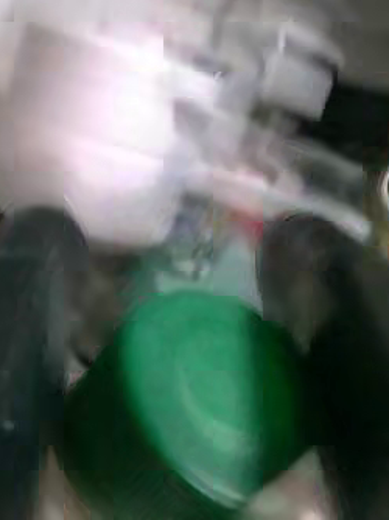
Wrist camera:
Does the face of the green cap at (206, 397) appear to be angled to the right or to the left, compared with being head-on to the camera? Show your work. Normal (right, down, forward): [0.41, -0.61, -0.68]
Result: Right.
